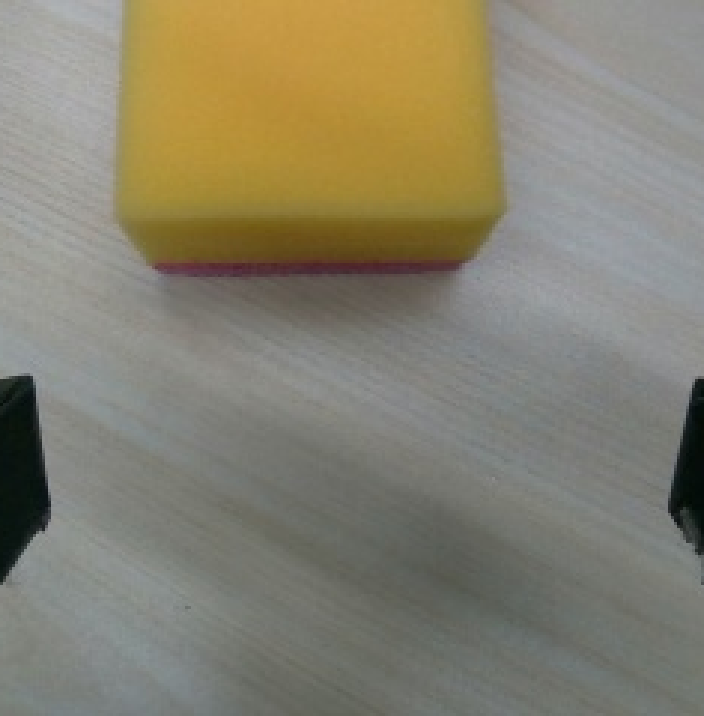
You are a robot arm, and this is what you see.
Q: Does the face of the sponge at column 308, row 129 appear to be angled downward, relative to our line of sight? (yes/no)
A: No.
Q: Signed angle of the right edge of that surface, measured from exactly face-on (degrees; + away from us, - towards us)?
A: 0
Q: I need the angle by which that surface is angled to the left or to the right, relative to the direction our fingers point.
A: 1° left.
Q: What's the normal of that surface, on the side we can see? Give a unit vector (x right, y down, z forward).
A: [0.06, -0.16, -0.99]
